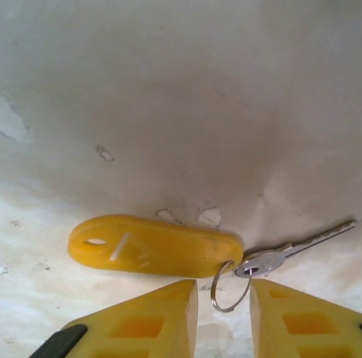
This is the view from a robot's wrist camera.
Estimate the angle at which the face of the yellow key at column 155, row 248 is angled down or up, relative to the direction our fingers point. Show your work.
Normal (right, down, forward): x=0.10, y=0.69, z=-0.72
Fingers: x=0.12, y=-0.43, z=0.90
Result: 20 degrees down.
